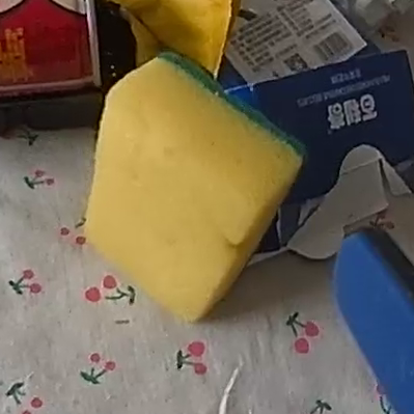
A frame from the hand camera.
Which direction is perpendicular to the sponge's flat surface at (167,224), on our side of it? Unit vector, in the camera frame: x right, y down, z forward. [-0.55, 0.60, -0.58]
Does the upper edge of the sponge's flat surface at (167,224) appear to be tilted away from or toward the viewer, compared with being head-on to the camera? Toward.
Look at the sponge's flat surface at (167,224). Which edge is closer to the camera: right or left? Right.
